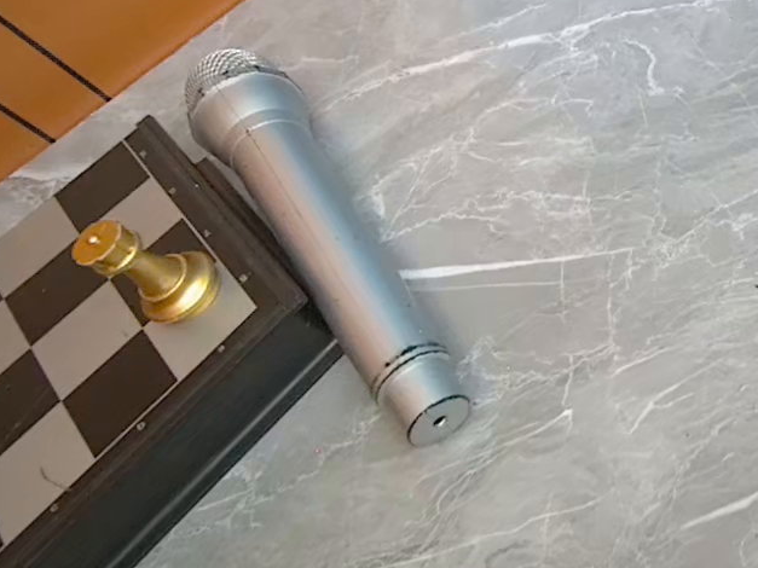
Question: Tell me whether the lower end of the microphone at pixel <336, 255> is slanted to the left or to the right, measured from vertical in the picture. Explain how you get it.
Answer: Ends: lower <447, 439>; upper <213, 53>
Result: right

